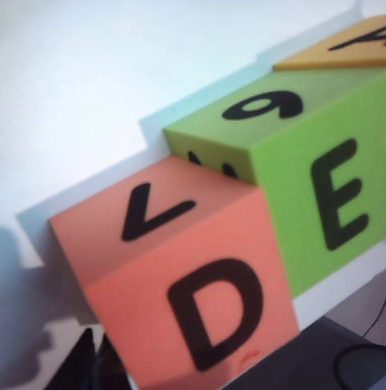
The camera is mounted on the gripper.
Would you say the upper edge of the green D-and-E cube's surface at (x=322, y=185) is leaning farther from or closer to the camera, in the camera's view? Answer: closer to the camera
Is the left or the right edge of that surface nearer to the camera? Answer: the left edge
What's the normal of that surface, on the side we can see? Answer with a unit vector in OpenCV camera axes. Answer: (0.50, 0.25, -0.83)
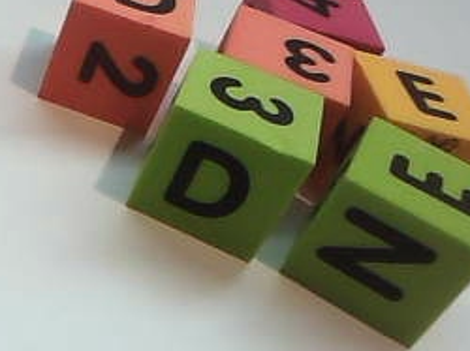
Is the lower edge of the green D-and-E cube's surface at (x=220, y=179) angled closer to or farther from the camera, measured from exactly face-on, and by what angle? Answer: farther from the camera by 34°
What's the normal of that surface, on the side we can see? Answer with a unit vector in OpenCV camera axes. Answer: (-0.14, 0.55, -0.82)
